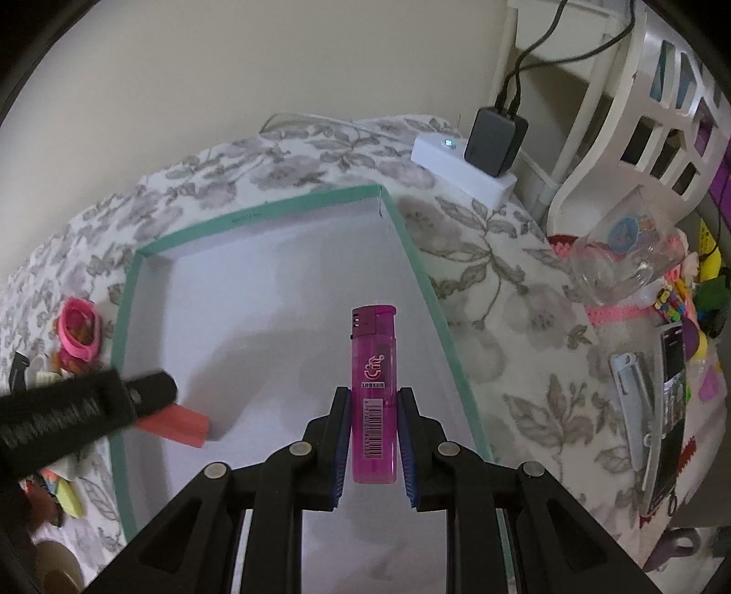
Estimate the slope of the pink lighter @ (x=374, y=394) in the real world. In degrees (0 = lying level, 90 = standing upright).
5°.
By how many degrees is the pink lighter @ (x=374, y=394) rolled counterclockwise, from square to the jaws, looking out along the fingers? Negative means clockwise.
0
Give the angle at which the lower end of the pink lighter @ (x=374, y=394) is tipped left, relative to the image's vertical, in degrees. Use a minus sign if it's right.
0
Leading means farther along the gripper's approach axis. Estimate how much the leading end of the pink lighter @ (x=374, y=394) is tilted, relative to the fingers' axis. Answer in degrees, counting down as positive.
-53
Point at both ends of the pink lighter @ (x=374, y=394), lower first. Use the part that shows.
(x=374, y=484) and (x=374, y=304)
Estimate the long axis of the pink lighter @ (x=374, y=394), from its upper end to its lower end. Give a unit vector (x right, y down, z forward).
(-0.01, 0.89, -0.45)
